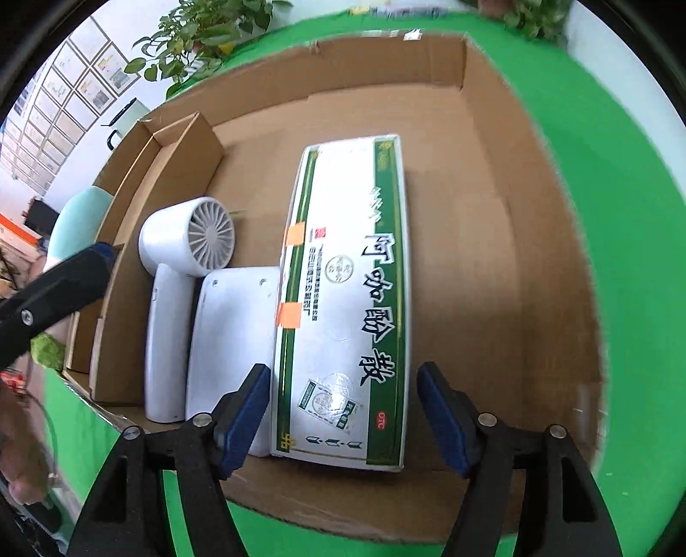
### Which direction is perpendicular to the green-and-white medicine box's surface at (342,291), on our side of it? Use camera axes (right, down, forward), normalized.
x=-0.15, y=-0.34, z=-0.93

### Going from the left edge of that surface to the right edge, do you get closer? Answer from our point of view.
Yes

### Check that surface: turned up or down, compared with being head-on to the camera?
Up

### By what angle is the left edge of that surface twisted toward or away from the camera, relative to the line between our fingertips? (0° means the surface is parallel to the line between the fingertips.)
Away from the camera by 8 degrees

